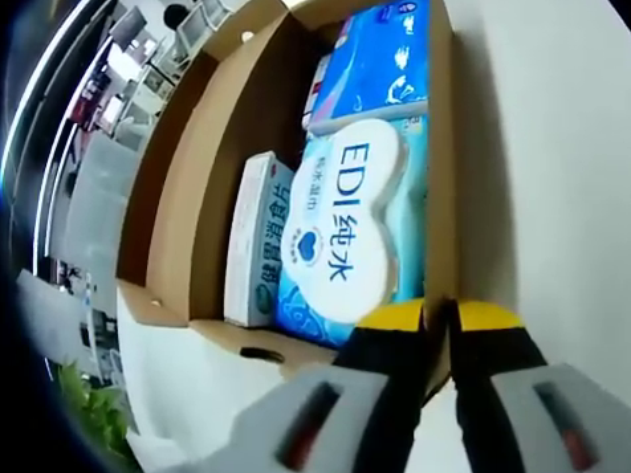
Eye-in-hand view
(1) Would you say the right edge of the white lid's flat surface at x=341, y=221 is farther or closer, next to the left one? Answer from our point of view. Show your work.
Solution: Normal (right, down, forward): [-0.63, -0.22, -0.74]
Result: Closer.
